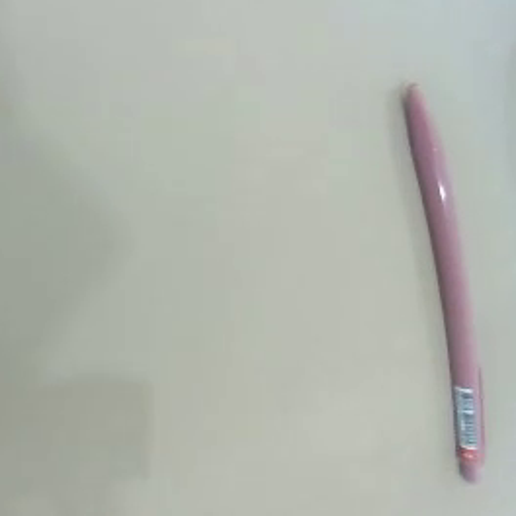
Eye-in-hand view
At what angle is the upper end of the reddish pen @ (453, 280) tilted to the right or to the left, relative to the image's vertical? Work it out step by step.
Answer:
Ends: upper (408, 85); lower (471, 480)
Result: 9° left.
